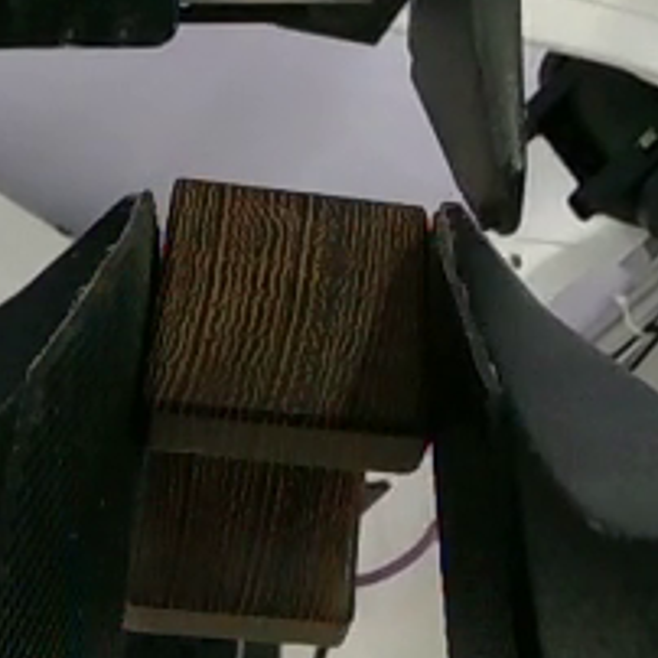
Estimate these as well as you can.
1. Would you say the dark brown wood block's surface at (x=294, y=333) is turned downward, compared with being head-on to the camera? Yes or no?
no
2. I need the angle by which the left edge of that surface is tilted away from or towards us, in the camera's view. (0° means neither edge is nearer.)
7 deg towards
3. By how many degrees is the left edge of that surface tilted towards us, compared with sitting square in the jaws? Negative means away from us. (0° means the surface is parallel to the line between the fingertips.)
8
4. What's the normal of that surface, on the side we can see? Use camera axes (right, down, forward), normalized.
(0.13, -0.52, -0.85)
